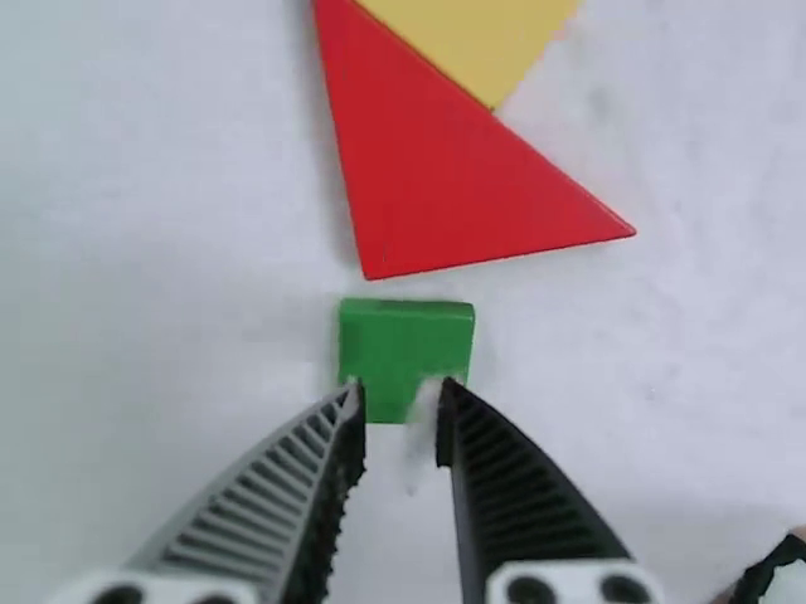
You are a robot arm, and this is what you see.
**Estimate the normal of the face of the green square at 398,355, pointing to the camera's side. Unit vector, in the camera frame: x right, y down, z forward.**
x=0.05, y=0.51, z=-0.86

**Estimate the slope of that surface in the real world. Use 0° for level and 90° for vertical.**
2 deg

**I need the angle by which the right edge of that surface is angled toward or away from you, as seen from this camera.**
away by 3 deg

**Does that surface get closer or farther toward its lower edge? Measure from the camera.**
farther

